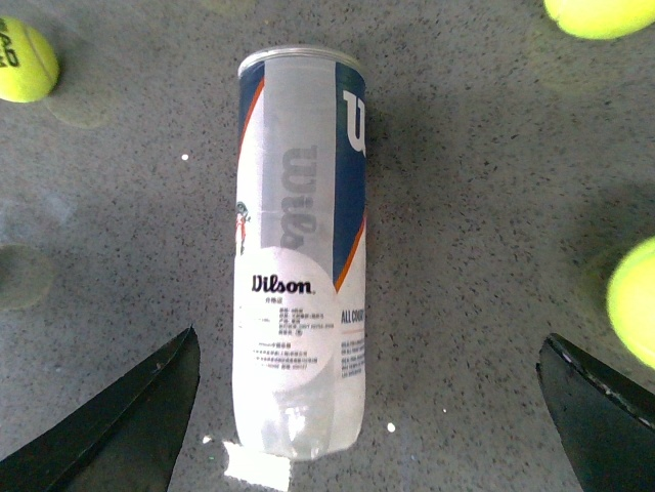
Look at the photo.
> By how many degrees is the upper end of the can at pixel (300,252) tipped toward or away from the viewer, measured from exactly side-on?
4° away.
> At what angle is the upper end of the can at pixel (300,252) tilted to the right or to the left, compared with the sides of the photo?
0°.
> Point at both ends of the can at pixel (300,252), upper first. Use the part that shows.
(301,46) and (299,459)
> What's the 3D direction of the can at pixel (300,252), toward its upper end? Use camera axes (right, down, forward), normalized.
[0.00, -1.00, 0.08]
